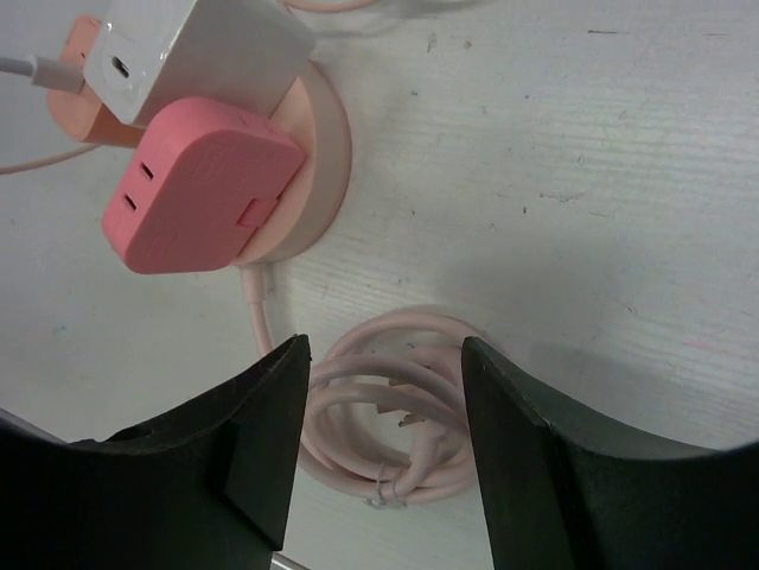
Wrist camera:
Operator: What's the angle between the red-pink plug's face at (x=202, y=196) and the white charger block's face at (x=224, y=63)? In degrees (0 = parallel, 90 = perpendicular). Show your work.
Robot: Normal (right, down, forward): x=0.63, y=0.72, z=-0.29
Other normal: x=0.66, y=0.71, z=-0.23
Result: 4°
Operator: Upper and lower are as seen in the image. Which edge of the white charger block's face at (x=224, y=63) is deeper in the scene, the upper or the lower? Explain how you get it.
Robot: Normal (right, down, forward): x=0.66, y=0.71, z=-0.23
Result: lower
